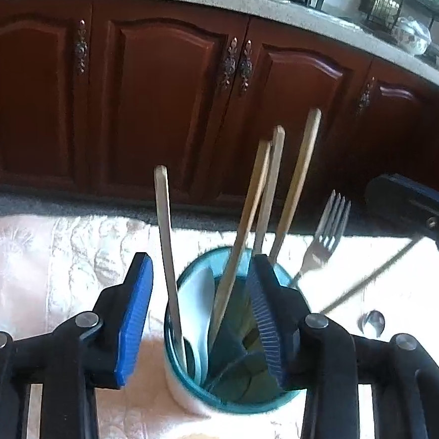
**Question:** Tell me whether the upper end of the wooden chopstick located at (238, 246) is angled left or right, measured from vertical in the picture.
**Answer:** Right.

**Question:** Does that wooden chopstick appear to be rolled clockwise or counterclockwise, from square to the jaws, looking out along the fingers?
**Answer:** Clockwise.

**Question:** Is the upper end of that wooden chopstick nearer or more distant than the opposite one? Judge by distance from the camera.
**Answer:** Nearer.

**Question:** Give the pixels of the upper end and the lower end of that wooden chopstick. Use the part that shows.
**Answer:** (268, 141) and (205, 349)

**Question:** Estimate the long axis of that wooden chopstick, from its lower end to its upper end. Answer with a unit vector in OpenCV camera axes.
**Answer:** [0.25, -0.92, -0.29]

